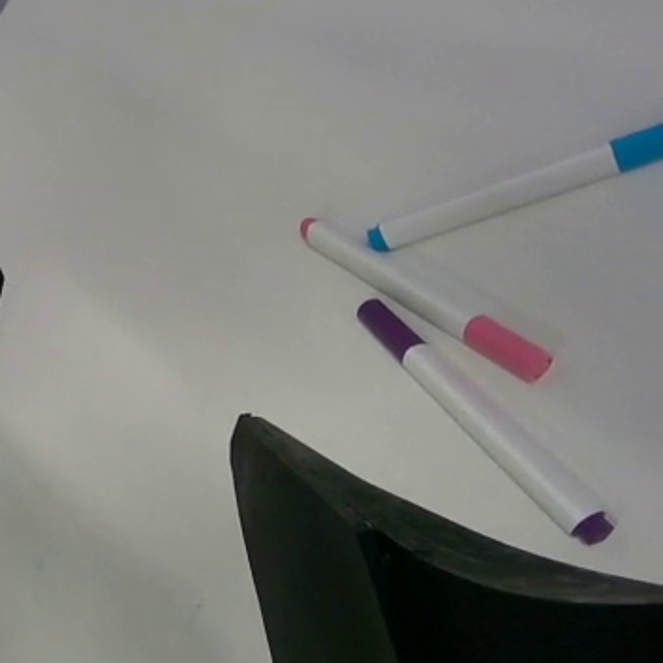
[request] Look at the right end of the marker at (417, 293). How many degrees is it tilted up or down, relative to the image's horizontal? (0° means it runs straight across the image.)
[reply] 32 degrees down.
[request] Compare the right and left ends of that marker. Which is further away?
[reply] Left.
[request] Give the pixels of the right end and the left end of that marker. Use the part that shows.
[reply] (544, 373) and (302, 222)
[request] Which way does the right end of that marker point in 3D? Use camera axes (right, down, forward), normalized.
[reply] [0.69, 0.54, -0.48]
